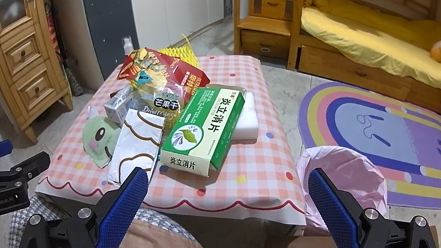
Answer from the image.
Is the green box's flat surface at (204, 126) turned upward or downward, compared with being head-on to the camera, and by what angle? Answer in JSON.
{"direction": "up", "degrees": 41}
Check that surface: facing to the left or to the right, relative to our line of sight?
left
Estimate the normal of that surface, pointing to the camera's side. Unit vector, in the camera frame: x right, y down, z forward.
[-0.23, -0.64, -0.73]
